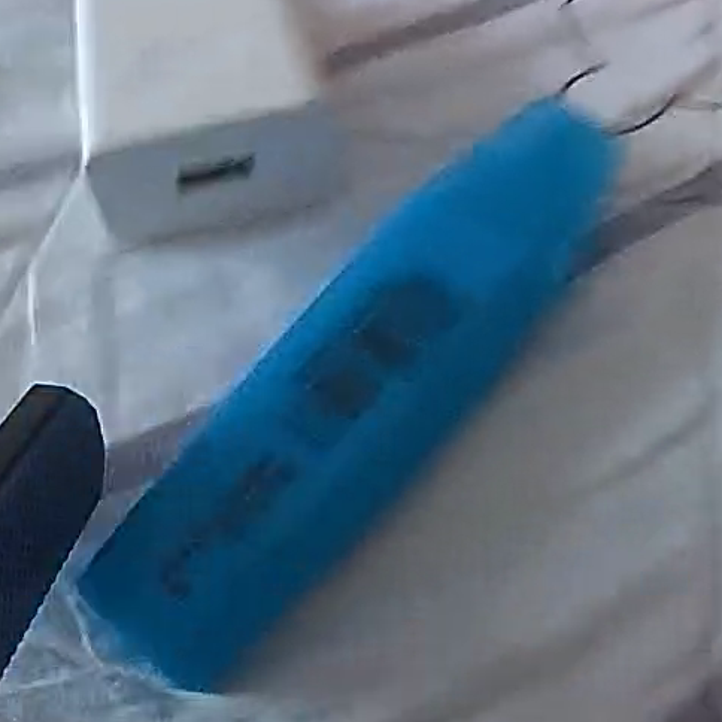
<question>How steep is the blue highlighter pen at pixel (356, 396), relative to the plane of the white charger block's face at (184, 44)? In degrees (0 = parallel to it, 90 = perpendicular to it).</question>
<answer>5 deg</answer>
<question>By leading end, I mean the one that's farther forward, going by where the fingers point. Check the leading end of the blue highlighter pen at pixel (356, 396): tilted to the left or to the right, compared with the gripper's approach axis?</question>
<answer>right</answer>
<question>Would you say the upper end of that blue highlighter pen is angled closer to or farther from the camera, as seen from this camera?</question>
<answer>farther</answer>
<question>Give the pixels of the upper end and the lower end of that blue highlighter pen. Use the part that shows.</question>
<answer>(588, 115) and (122, 667)</answer>
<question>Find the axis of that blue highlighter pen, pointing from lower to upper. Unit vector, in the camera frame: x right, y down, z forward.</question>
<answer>[0.62, -0.73, 0.28]</answer>
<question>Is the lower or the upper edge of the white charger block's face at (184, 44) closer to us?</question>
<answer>lower</answer>
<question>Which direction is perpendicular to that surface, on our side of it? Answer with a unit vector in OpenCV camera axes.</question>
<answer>[-0.05, -0.49, -0.87]</answer>
